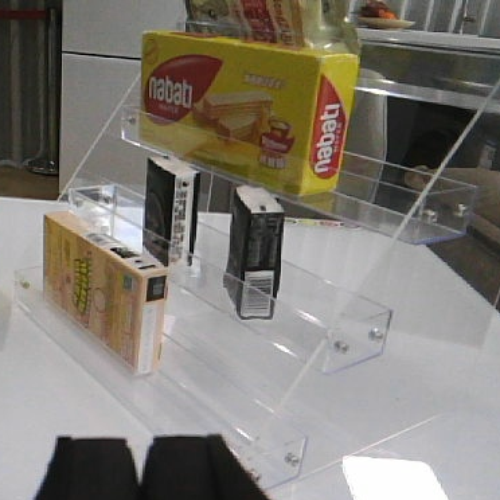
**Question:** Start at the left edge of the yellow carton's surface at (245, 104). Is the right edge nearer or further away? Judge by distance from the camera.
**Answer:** Nearer

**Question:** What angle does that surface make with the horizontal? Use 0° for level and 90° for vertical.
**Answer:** 88°

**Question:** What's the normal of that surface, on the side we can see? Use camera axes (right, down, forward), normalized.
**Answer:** (-0.71, 0.17, -0.68)

